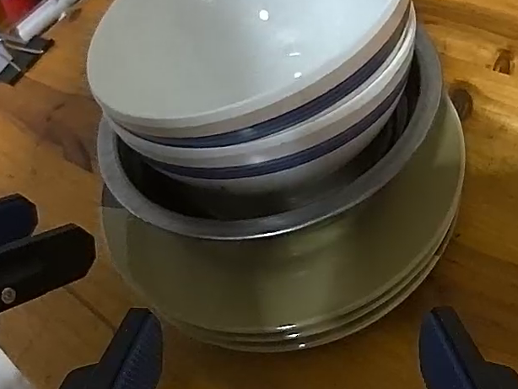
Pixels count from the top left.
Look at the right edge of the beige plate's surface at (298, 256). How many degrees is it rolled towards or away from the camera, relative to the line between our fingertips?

Towards by 15 deg

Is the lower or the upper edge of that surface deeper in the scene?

Upper

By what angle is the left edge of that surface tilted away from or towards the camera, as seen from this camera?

Away by 15 deg

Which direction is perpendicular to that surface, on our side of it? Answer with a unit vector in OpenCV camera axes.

x=-0.29, y=-0.60, z=-0.75

